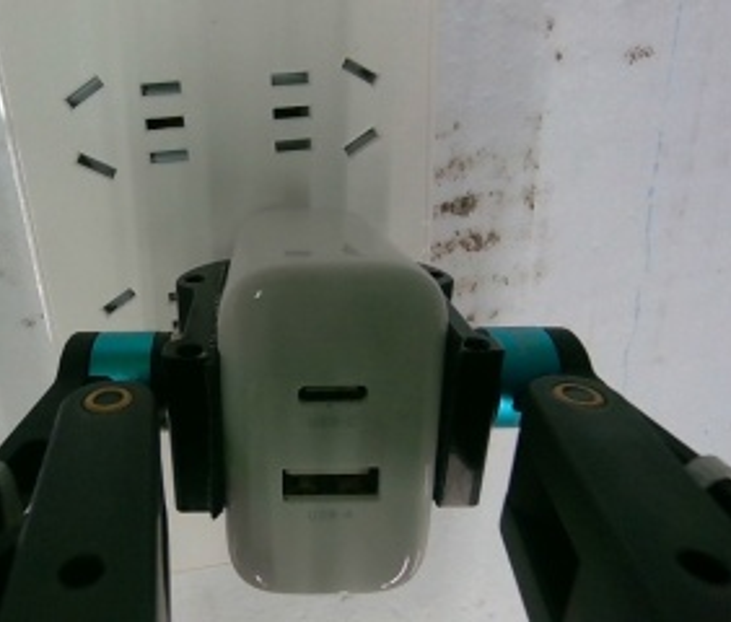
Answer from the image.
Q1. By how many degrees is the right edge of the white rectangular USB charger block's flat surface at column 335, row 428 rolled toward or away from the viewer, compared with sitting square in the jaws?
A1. away by 1°

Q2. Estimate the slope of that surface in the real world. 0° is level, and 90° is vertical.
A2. 8°

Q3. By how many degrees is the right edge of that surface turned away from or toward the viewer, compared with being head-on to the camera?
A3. away by 10°

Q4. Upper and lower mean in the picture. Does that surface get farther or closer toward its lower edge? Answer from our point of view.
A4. farther

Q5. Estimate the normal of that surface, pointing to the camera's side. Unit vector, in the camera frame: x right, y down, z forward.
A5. [0.21, 0.27, -0.94]

